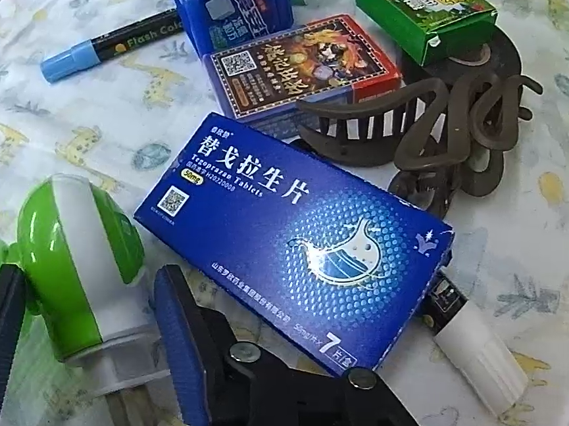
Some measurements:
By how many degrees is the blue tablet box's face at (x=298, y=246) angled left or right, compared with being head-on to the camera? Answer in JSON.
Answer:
{"direction": "left", "degrees": 11}
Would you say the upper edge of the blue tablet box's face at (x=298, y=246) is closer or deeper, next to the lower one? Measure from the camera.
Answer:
Deeper.
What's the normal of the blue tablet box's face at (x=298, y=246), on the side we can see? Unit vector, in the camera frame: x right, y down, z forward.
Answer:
[-0.22, -0.39, -0.89]
